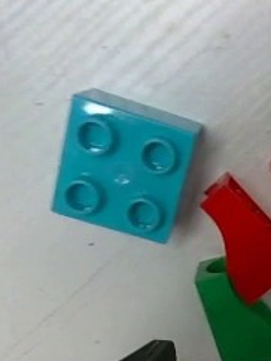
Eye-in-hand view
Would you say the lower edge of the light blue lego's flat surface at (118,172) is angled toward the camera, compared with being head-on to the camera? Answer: no
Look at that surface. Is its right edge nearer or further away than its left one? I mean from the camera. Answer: nearer
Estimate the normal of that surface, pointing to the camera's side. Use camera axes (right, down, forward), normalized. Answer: x=-0.19, y=0.21, z=-0.96
